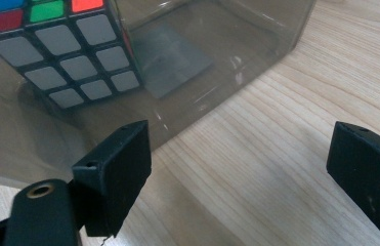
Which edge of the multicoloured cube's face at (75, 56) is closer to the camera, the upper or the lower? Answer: the upper edge
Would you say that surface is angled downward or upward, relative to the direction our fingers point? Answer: downward
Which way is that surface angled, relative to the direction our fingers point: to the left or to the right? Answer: to the right
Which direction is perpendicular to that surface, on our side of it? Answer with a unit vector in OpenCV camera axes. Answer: [0.32, 0.79, -0.53]
